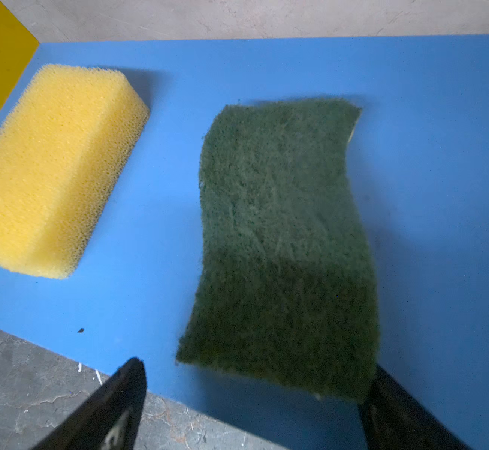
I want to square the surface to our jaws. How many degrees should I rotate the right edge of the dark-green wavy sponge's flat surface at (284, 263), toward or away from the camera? Turn it away from the camera by 13 degrees
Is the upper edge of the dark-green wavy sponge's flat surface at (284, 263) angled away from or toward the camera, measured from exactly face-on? Away
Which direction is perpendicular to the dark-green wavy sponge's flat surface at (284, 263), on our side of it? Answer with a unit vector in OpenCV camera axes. x=-0.24, y=-0.31, z=-0.92
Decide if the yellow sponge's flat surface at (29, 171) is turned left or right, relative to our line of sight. Left
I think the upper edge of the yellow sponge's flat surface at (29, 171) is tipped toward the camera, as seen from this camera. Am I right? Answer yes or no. No
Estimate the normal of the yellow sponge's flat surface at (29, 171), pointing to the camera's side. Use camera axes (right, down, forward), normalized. x=-0.22, y=-0.32, z=-0.92
